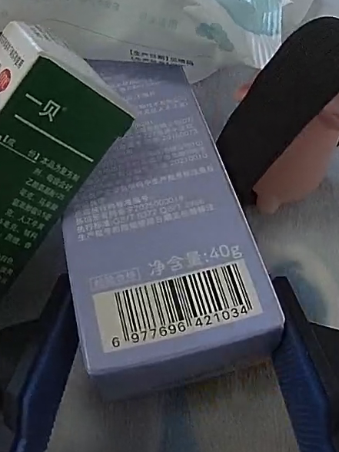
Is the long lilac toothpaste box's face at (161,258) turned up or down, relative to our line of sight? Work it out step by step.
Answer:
Normal (right, down, forward): x=-0.05, y=-0.51, z=-0.86
Result: up
